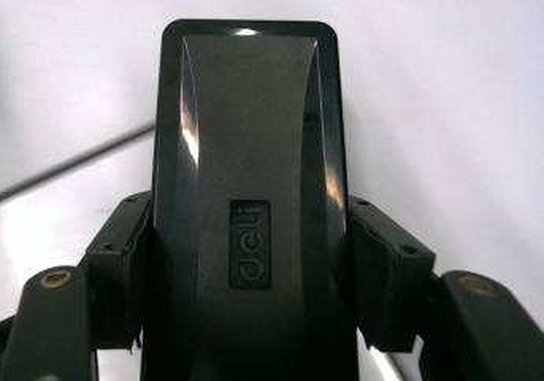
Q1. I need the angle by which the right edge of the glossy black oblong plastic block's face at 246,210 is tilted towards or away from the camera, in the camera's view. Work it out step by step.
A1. Normal (right, down, forward): (0.15, -0.22, -0.96)
Result: Away by 5 deg

